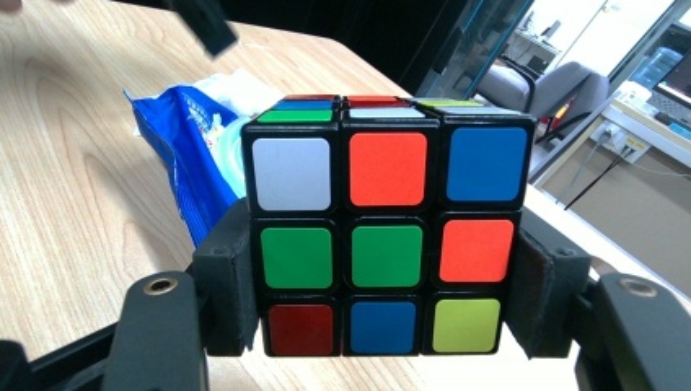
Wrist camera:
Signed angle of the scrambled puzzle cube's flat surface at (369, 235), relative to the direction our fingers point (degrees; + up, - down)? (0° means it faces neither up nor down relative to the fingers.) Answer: 1
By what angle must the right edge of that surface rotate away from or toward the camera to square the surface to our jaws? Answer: 0 degrees.
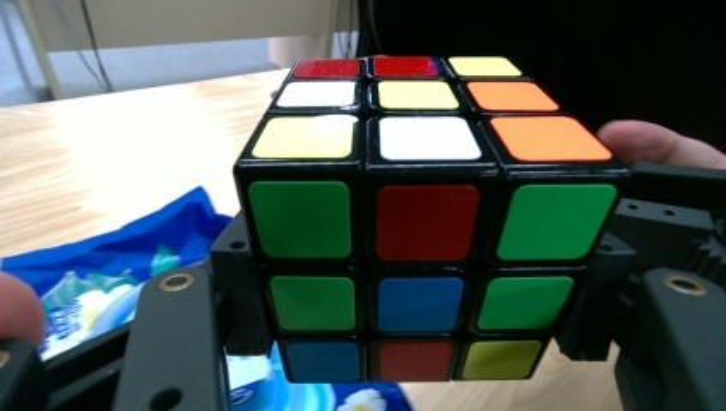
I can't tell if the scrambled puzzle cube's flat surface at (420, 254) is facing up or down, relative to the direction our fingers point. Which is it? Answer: Down.
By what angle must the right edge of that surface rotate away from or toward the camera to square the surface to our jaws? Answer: Turn it away from the camera by 3 degrees.
